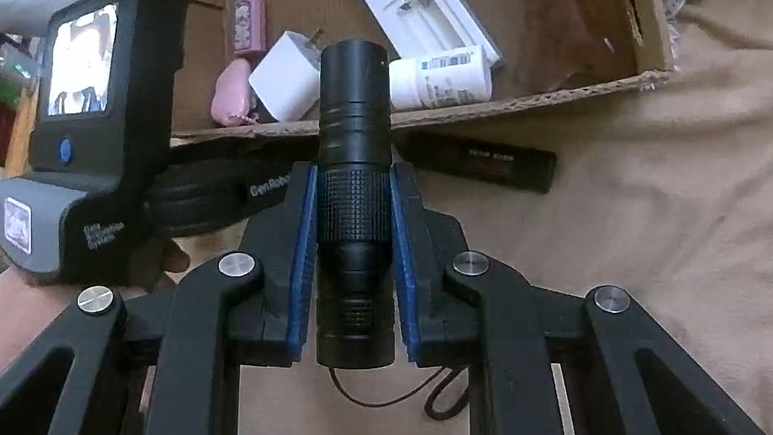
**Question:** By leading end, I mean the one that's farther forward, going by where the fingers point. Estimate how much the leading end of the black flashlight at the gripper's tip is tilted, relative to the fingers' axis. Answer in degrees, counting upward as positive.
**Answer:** 52

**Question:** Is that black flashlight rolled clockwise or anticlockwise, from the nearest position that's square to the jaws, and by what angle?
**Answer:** 1° clockwise

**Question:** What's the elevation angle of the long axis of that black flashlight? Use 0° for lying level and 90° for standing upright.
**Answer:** 3°

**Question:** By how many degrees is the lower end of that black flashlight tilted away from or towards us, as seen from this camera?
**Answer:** 6° towards

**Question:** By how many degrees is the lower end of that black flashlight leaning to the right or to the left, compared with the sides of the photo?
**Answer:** 1° left

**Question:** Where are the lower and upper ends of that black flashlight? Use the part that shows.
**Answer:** 352,368 and 359,39

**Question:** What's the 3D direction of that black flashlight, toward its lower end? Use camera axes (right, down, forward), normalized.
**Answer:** (-0.01, 1.00, -0.06)

